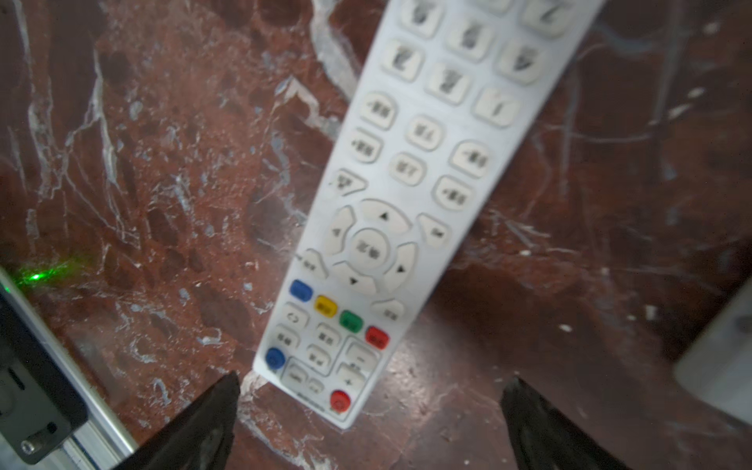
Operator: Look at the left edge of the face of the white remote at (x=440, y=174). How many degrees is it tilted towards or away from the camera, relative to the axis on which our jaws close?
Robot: 13° away
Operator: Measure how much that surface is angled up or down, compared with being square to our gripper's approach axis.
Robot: 12° up
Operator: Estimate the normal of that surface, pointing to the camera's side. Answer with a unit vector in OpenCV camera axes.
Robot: (-0.18, 0.24, -0.95)
